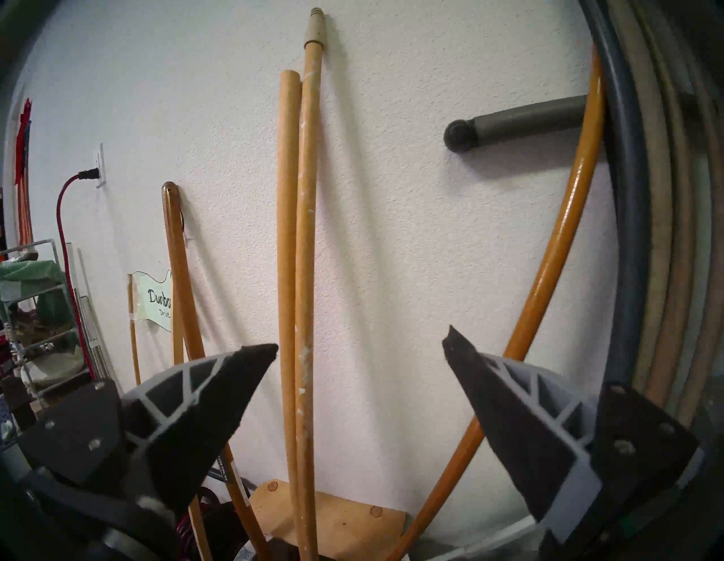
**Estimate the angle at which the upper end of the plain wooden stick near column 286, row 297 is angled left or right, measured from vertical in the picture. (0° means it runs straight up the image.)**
Left by 1°

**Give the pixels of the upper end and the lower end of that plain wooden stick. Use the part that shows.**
column 291, row 70 and column 297, row 532

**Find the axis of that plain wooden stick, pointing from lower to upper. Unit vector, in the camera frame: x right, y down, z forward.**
(0.00, -1.00, -0.02)

